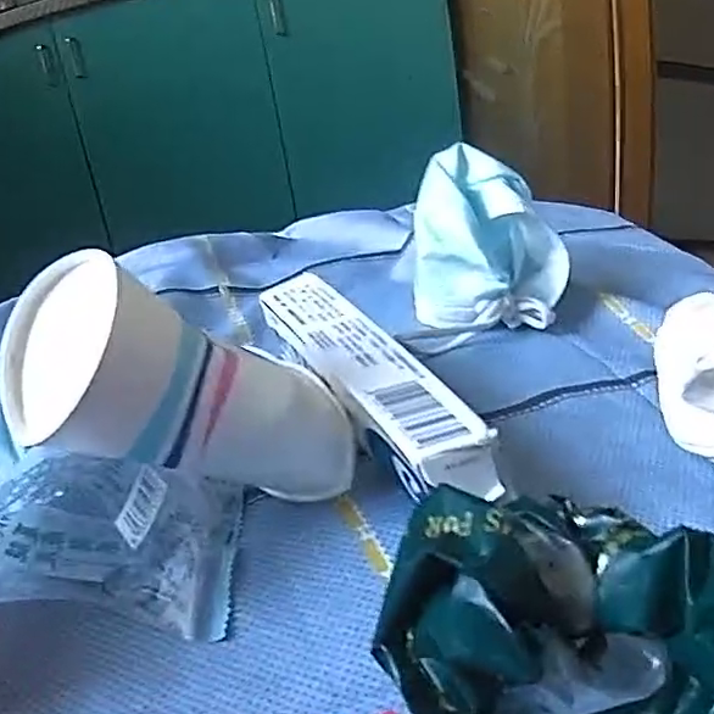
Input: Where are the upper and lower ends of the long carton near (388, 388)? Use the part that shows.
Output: (276, 280) and (495, 501)
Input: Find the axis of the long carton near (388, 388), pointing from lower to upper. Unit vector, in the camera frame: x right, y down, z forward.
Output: [-0.38, -0.39, 0.84]
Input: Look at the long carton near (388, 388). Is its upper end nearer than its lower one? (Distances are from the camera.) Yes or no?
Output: No.
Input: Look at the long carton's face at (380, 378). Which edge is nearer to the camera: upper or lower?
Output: Lower.
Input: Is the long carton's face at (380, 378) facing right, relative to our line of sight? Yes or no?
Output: No.
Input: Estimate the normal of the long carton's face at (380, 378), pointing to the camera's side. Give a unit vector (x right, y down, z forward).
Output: [-0.14, -0.88, -0.45]
